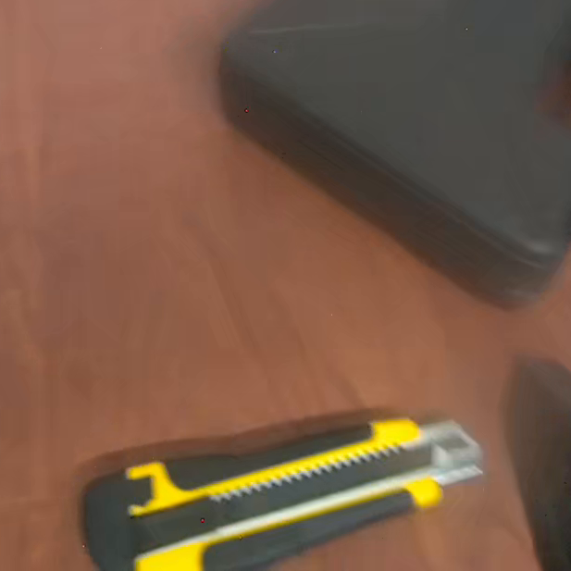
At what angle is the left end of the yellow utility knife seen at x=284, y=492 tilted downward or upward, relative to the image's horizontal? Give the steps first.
Ends: left x=84, y=532; right x=481, y=452
Result: 11 degrees downward

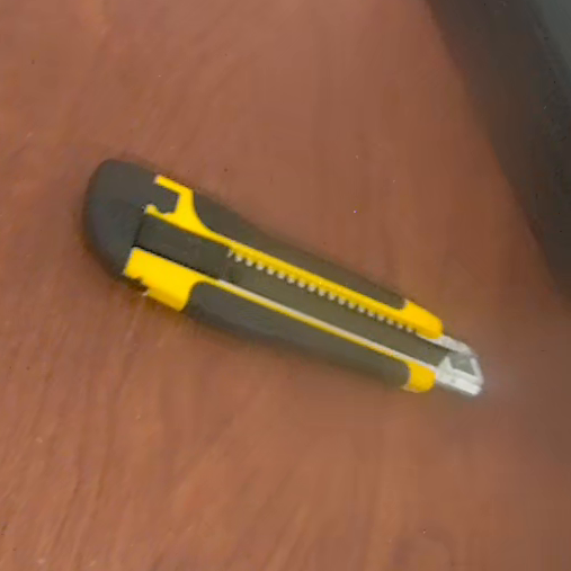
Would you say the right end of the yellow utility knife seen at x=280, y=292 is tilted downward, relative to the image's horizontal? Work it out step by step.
Ends: right x=483, y=382; left x=79, y=204
Result: yes

